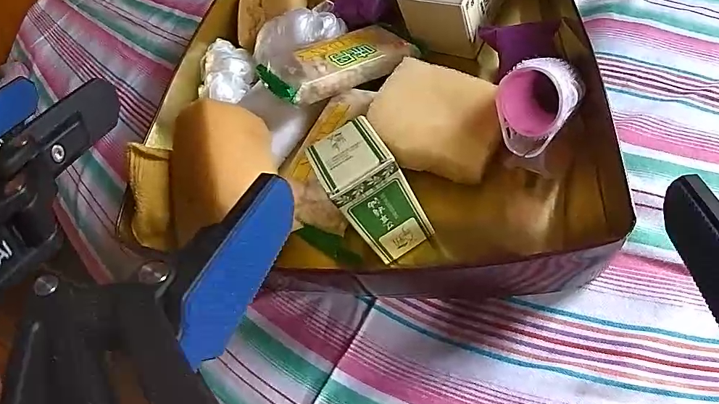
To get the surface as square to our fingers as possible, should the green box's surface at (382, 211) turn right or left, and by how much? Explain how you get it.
Normal (right, down, forward): x=0.41, y=0.69, z=-0.60
Fingers: x=0.24, y=-0.57, z=0.79
Result: Turn it left by 37°
